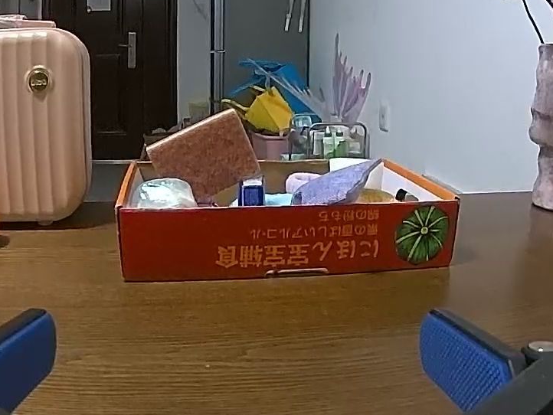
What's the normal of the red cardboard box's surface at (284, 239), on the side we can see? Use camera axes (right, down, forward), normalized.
(0.18, 0.32, -0.93)
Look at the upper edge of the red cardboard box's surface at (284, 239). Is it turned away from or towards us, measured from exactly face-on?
towards
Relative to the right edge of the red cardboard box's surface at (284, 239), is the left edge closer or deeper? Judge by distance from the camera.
closer
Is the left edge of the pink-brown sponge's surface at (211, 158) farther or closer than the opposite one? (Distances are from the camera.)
closer
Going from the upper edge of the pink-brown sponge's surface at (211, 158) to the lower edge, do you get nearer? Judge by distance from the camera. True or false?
false
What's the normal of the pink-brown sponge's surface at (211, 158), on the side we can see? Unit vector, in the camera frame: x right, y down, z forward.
(0.27, 0.27, -0.92)
